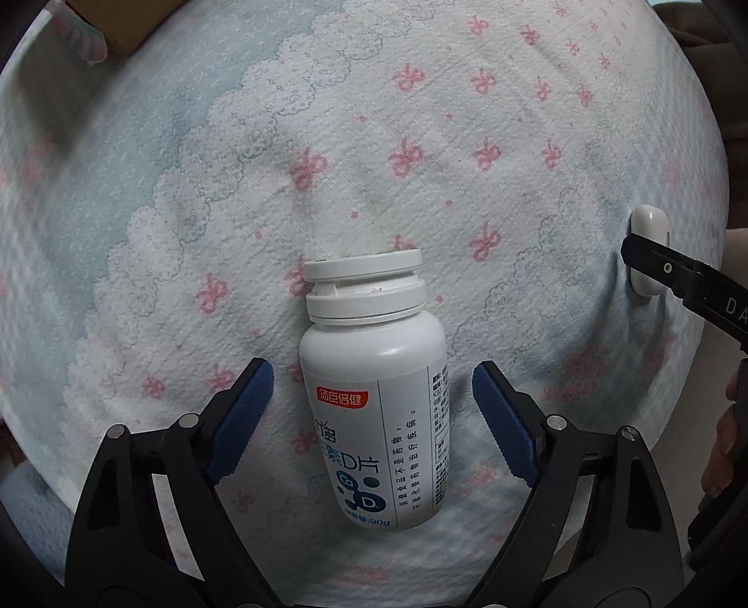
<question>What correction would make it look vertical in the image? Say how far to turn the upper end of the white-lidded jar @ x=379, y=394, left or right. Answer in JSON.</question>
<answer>{"turn": "right", "degrees": 8}</answer>
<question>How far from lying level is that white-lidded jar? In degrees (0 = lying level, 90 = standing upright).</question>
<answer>6°</answer>
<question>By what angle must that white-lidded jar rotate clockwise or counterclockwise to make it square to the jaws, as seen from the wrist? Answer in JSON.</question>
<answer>{"turn": "clockwise", "degrees": 8}</answer>
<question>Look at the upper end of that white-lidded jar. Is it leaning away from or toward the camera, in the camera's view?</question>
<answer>toward</answer>
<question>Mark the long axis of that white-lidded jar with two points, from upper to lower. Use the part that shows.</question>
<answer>x=361, y=255 and x=398, y=529</answer>
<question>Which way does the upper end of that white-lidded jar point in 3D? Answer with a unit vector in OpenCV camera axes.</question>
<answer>x=-0.12, y=-0.99, z=-0.11</answer>
